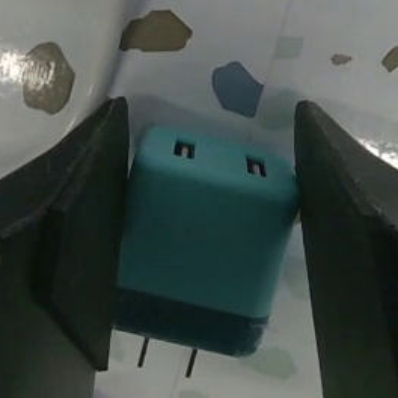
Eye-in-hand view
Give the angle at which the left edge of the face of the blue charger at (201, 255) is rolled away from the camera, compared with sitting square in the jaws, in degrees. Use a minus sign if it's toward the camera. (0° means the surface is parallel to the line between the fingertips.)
-2

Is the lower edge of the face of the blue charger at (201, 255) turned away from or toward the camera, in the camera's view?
Away

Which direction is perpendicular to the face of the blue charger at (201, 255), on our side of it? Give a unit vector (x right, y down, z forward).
(0.01, 0.43, -0.90)

